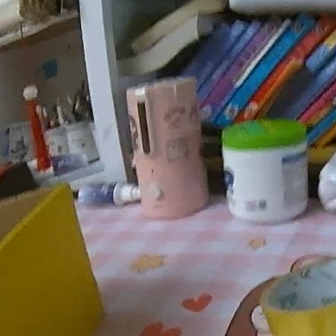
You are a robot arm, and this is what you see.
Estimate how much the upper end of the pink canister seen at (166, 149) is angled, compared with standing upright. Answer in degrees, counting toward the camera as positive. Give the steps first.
Ends: upper (159, 80); lower (176, 218)
Axis, lower to upper (right, down, forward): [-0.16, -0.96, -0.24]
Up: [-0.17, -0.95, -0.26]
Result: -1
